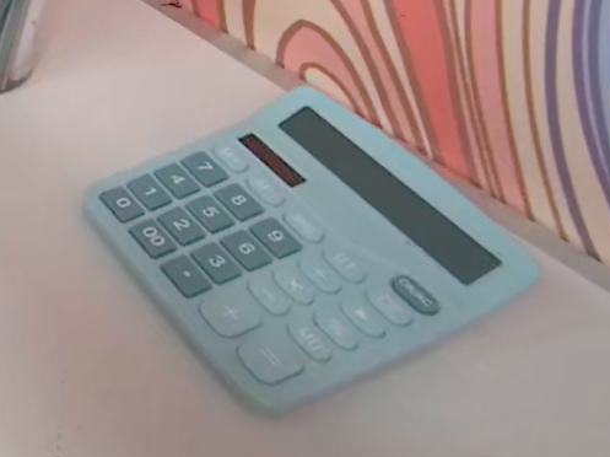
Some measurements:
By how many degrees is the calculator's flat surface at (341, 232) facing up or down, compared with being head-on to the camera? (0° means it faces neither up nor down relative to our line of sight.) up by 35 degrees
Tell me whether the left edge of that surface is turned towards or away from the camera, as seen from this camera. towards
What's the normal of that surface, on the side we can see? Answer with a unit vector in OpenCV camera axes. x=0.22, y=-0.55, z=-0.81
